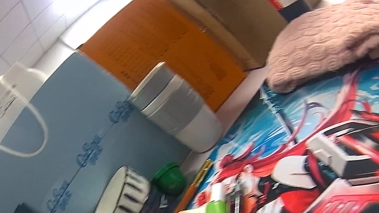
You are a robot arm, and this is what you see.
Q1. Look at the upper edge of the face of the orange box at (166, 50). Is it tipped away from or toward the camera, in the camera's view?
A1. Away from the camera

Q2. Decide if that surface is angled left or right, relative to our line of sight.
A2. Right

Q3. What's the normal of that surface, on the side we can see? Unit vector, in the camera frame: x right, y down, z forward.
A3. (0.32, -0.10, -0.94)

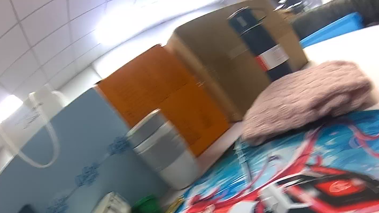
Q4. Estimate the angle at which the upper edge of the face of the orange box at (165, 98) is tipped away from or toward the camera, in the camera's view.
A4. Away from the camera by 16°

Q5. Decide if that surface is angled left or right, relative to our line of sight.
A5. Right

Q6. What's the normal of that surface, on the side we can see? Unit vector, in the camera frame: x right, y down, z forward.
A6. (0.33, -0.23, -0.92)

